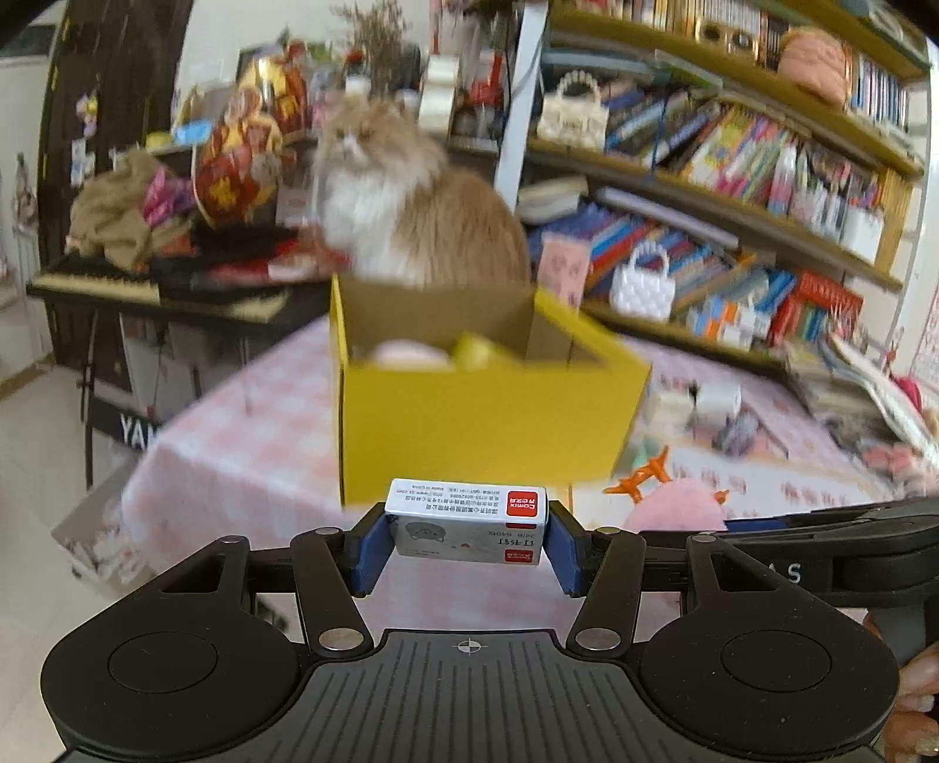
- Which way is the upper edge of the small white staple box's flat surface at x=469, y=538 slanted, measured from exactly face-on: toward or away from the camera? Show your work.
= Normal (right, down, forward): x=-0.12, y=0.40, z=-0.91
Result: toward the camera
